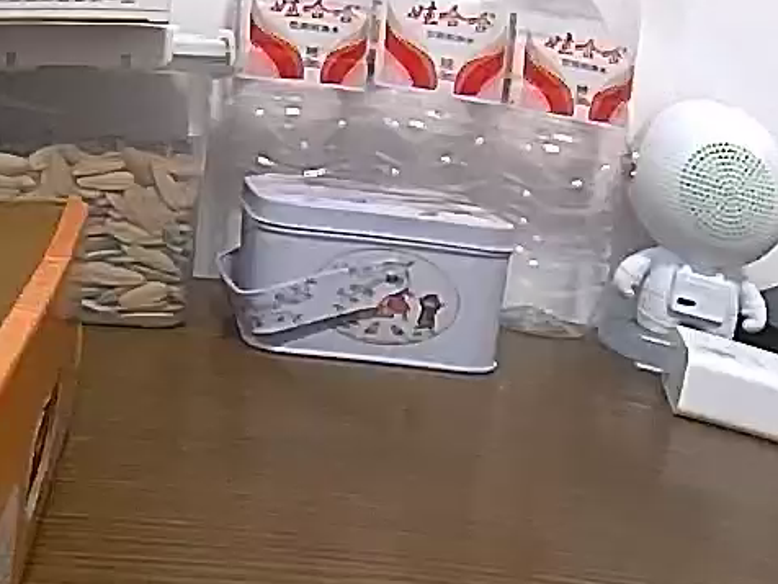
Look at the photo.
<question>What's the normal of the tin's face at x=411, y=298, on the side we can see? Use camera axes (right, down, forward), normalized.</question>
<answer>[0.26, 0.19, -0.95]</answer>
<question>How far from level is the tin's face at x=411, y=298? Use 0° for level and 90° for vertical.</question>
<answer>87°</answer>
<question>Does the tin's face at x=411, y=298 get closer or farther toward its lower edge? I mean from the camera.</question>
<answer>Farther</answer>
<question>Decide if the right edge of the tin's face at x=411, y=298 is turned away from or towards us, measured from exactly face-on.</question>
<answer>Away from us</answer>
